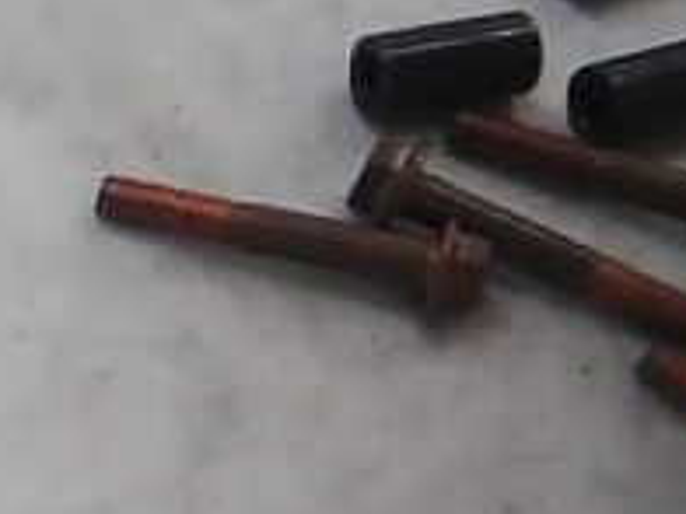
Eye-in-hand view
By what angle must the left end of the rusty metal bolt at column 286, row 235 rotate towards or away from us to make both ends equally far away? turn it 1 deg away from us
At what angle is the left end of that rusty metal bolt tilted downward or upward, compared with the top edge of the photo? 12 deg up
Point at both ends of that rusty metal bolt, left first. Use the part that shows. column 99, row 195 and column 486, row 277
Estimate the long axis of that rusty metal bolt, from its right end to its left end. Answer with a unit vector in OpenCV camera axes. (-0.97, -0.23, -0.04)
